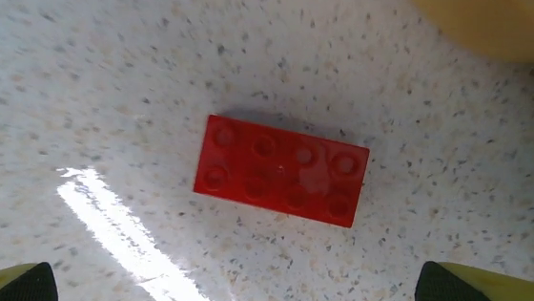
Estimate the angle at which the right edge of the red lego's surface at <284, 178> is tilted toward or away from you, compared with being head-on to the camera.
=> away by 5°
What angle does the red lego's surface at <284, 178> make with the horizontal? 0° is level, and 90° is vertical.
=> 4°
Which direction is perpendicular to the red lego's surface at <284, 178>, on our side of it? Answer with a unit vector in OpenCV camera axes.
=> (0.04, -0.01, -1.00)
